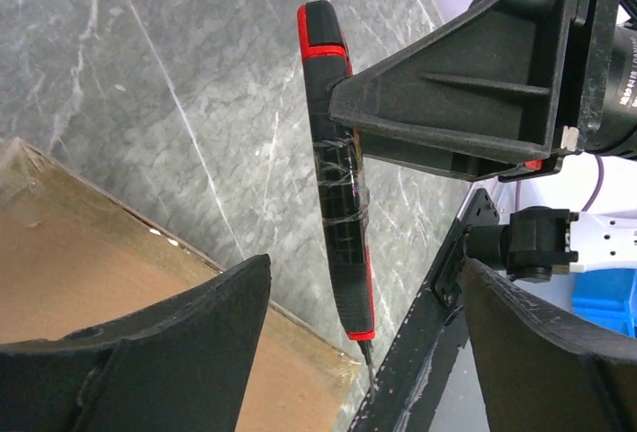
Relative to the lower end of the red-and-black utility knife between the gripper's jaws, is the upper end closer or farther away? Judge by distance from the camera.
Closer.
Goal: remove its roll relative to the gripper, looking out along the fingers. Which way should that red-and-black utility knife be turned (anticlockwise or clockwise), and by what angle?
Turn it 9° clockwise.
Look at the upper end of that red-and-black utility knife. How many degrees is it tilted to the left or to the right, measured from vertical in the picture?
9° to the left.
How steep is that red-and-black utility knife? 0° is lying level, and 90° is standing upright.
11°.
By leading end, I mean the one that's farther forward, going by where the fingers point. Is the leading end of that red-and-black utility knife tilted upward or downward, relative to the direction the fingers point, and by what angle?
55° upward.
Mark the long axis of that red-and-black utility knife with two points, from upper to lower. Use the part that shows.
(310, 1) and (369, 394)
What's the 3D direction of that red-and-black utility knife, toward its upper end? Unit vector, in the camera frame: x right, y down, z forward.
x=-0.16, y=-0.96, z=-0.25
